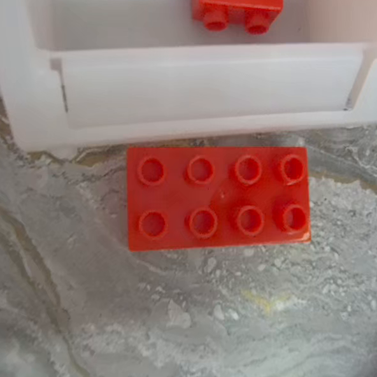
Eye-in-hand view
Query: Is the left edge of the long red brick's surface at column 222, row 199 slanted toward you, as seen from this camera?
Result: yes
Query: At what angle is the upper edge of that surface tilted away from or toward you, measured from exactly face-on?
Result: 2° away from me
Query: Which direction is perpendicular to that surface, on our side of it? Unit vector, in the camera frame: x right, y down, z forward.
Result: [0.18, -0.06, -0.98]
